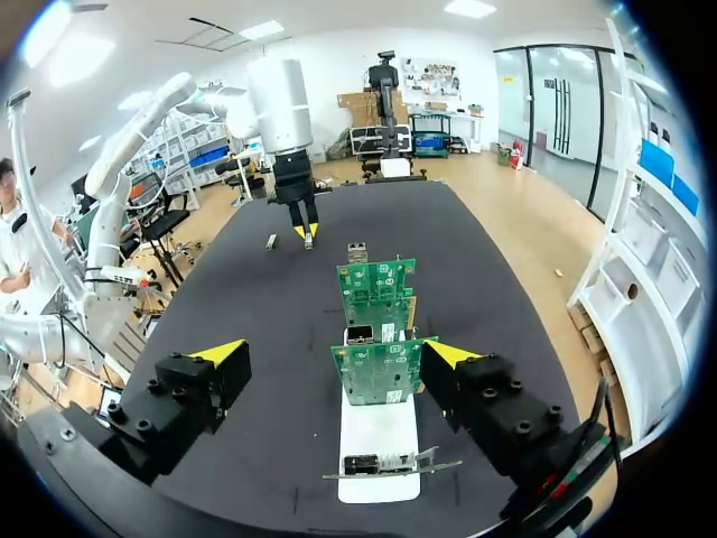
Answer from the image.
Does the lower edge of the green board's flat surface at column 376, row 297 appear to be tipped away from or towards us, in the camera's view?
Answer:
away
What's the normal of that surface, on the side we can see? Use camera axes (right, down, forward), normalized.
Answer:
x=0.05, y=0.63, z=-0.78
